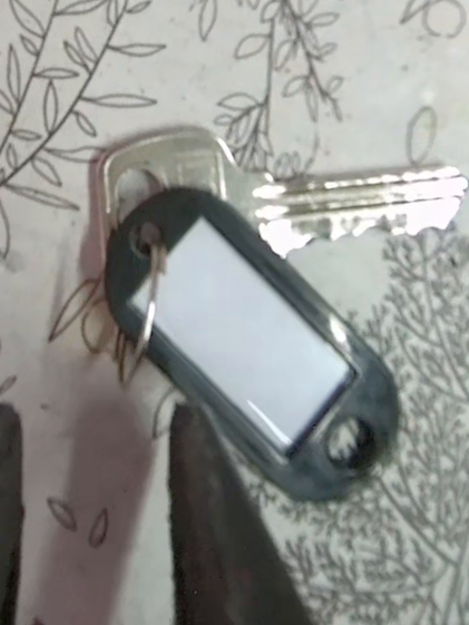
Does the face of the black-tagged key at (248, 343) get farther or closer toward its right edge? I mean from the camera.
farther
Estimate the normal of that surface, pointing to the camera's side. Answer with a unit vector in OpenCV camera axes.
(0.24, 0.27, -0.93)
